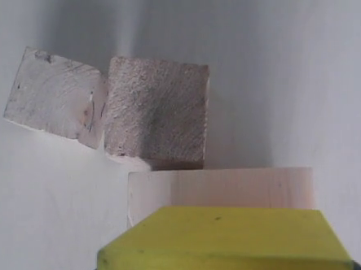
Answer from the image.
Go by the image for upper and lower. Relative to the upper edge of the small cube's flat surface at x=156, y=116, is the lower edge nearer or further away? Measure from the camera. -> Nearer
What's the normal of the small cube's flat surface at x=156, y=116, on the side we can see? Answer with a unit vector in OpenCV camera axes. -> x=-0.03, y=-0.21, z=-0.98
